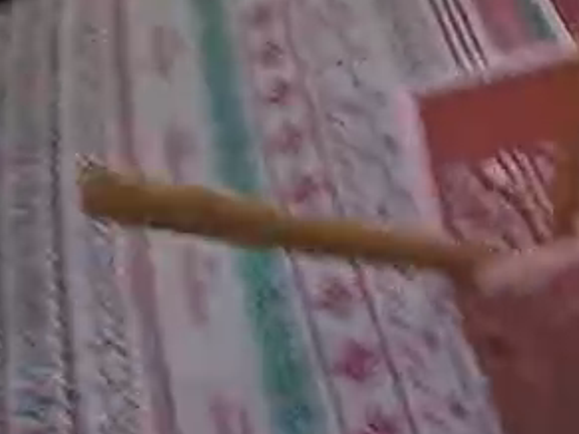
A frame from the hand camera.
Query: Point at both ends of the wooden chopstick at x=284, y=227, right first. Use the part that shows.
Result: x=493, y=264 and x=77, y=189
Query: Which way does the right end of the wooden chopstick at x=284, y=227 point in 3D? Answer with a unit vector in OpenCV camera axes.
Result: [0.66, 0.12, 0.74]
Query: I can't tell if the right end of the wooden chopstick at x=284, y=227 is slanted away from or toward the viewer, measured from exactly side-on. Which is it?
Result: Away
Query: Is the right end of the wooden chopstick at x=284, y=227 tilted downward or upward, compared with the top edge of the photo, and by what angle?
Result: 10 degrees down
